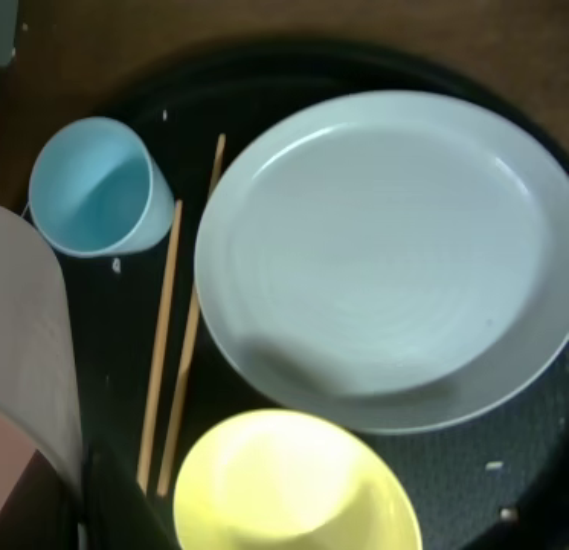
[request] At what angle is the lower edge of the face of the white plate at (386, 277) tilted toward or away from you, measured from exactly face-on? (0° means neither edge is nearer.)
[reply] 3 degrees toward me
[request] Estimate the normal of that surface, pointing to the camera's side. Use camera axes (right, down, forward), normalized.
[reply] (-0.07, -0.05, -1.00)
